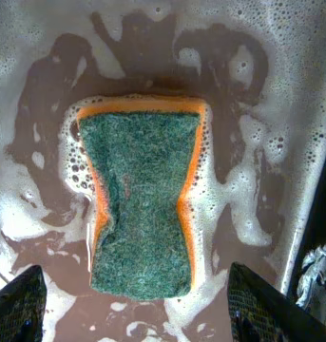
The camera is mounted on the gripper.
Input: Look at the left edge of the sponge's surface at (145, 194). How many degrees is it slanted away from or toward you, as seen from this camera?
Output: Away by 7 deg.
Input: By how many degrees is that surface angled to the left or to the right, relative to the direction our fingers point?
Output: Left by 8 deg.
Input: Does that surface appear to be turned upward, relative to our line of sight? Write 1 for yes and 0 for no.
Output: 0
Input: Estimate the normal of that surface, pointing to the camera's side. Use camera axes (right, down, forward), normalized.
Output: x=-0.07, y=0.31, z=-0.95
